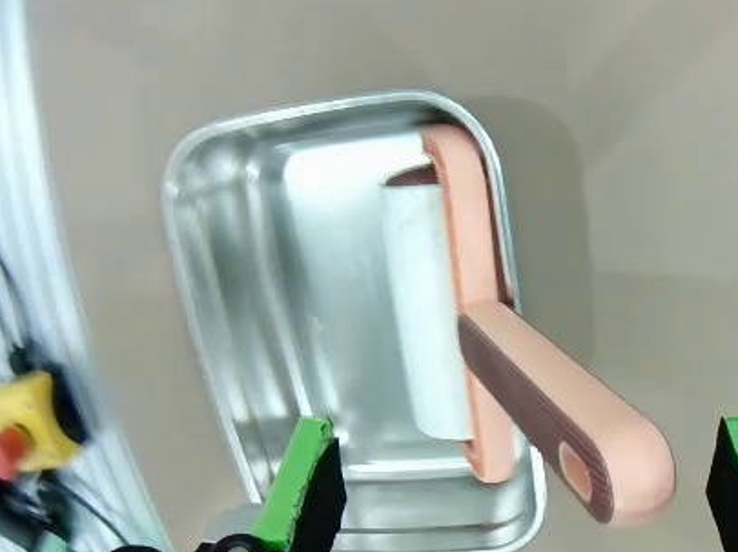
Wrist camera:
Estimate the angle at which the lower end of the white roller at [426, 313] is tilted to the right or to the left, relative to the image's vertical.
8° to the right
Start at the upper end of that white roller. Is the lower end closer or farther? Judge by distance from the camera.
Farther
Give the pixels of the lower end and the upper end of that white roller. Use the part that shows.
[445, 443] and [410, 183]
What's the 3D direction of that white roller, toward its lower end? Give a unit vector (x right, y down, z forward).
(0.14, 0.96, 0.25)
